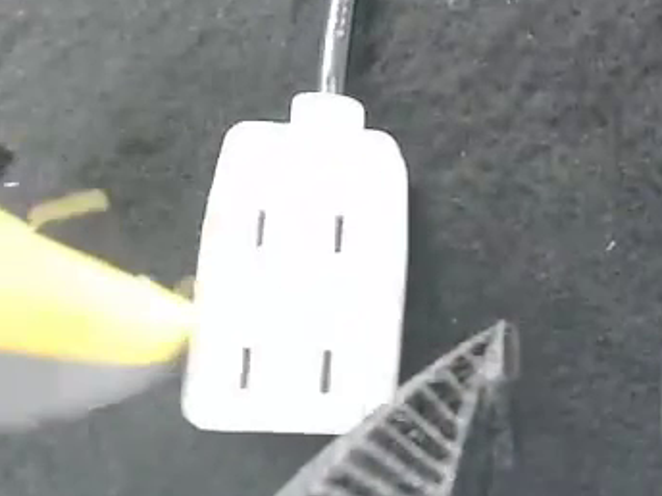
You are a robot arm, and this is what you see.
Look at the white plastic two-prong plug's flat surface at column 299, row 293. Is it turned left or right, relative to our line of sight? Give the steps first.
Normal (right, down, forward): (-0.24, -0.21, -0.95)
Result: Left
